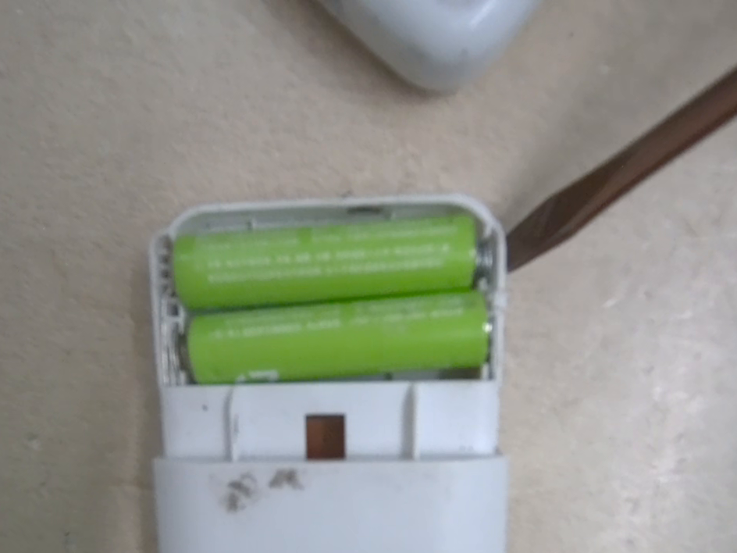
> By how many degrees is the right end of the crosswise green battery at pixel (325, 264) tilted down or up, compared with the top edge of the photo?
5° up
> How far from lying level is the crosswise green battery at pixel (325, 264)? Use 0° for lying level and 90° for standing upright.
1°
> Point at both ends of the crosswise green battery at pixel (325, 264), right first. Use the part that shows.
(478, 249) and (173, 278)
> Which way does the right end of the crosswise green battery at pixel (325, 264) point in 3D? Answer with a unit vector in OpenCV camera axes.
(1.00, -0.07, 0.01)
